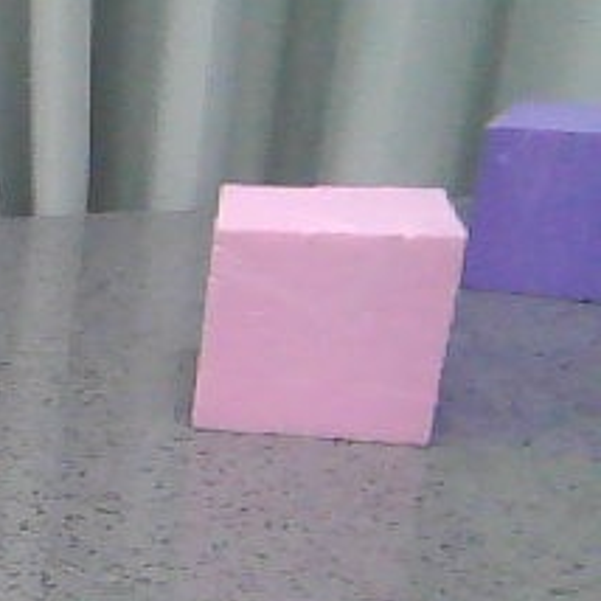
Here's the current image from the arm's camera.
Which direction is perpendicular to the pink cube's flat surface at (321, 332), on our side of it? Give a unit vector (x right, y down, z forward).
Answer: (0.01, 0.27, -0.96)
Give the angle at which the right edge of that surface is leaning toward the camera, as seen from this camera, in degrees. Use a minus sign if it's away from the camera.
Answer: -1
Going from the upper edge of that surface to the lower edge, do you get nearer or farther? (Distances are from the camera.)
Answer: farther
